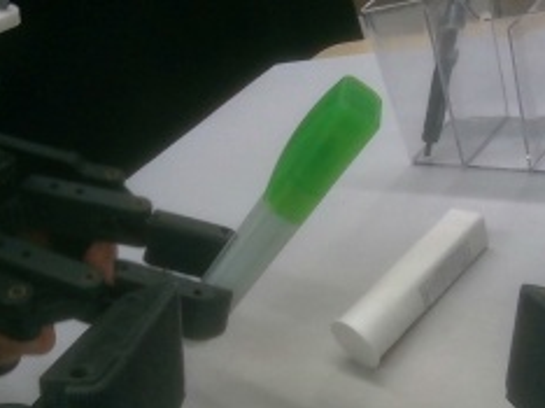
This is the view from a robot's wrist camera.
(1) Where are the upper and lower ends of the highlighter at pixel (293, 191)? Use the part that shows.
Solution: (370, 86) and (221, 289)
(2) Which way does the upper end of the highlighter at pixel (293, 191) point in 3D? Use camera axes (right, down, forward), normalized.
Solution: (0.47, -0.66, -0.58)
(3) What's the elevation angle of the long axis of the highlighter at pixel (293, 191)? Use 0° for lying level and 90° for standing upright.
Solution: 36 deg
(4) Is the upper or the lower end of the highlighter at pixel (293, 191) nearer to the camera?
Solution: Upper
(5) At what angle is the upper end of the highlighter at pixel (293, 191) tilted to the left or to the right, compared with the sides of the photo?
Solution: Right by 36 deg
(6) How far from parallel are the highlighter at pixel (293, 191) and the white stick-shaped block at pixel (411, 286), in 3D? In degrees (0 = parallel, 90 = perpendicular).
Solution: 64 deg
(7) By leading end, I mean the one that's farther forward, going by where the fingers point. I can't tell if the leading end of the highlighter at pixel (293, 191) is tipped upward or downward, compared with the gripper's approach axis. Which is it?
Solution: Down
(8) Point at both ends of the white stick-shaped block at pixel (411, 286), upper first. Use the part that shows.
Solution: (479, 213) and (347, 355)
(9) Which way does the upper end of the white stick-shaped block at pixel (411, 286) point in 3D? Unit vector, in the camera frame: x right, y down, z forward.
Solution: (0.70, -0.56, 0.45)
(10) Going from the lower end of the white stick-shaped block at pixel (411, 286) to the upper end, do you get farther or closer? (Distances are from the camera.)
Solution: Farther
